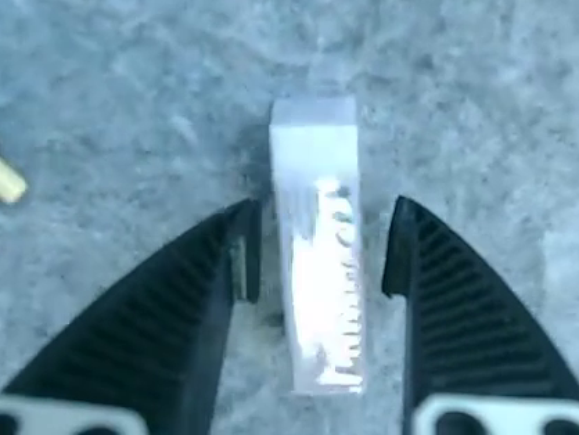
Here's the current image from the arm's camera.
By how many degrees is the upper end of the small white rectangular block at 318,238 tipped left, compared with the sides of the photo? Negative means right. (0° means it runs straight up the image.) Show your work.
Ends: upper 305,98; lower 331,394
Result: 5
